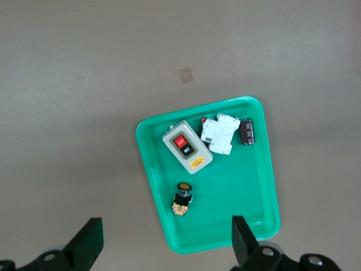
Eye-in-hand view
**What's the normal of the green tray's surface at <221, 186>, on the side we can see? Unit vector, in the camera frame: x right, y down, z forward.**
x=-0.03, y=0.24, z=-0.97

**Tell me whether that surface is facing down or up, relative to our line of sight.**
down

